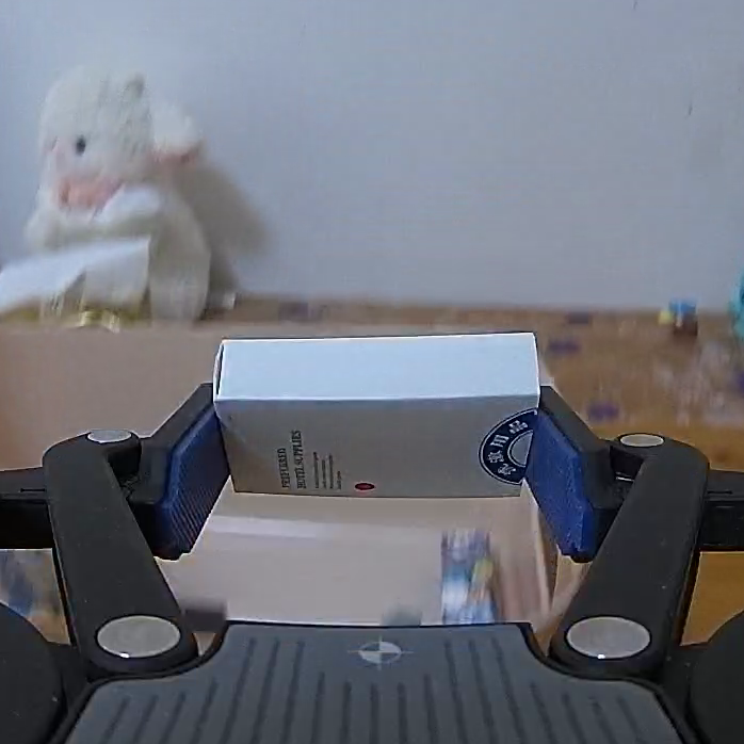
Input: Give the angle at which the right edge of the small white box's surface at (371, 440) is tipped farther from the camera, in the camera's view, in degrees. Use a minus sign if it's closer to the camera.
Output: 0
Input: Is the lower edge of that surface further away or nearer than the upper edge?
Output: further away
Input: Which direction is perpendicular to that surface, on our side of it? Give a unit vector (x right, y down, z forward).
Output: x=0.00, y=0.55, z=-0.83
